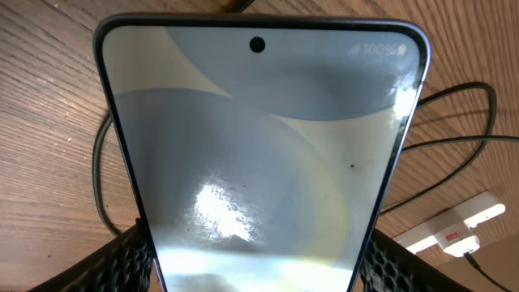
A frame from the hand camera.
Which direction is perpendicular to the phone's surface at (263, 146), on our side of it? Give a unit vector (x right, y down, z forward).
[-0.07, 0.44, -0.90]

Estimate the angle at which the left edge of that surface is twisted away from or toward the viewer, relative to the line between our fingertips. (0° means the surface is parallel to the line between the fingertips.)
Away from the viewer by 4 degrees

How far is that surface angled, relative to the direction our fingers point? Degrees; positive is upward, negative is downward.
0

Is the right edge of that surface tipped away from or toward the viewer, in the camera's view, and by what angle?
Toward the viewer by 4 degrees

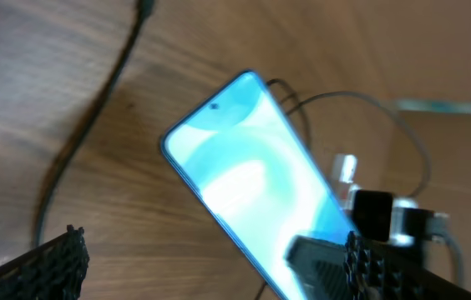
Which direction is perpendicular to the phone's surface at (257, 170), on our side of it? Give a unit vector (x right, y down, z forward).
[0.49, -0.01, -0.87]

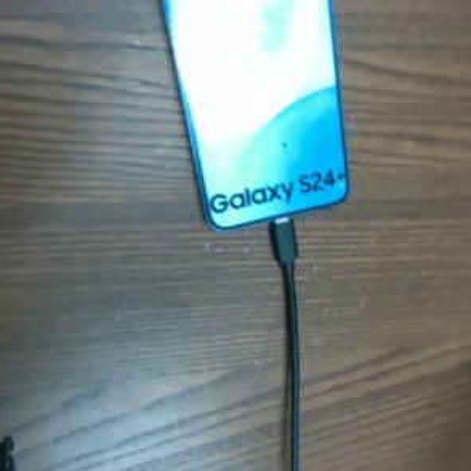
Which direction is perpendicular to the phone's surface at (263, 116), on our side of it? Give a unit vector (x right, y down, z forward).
[0.25, 0.21, -0.95]

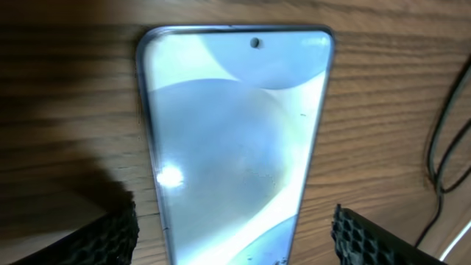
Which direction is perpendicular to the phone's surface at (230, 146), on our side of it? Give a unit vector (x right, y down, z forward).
[0.44, 0.44, -0.78]

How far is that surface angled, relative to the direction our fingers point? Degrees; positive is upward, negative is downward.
-3

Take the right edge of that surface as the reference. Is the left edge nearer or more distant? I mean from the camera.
Nearer

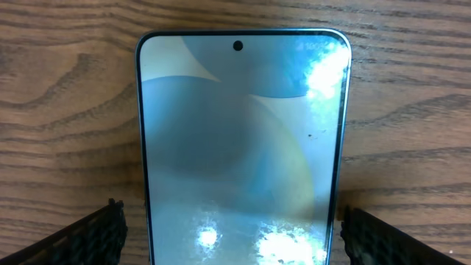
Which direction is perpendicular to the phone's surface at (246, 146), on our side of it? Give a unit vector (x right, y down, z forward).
[-0.08, 0.21, -0.98]

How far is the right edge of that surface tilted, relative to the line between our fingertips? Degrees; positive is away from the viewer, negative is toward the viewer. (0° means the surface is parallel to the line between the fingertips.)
-4

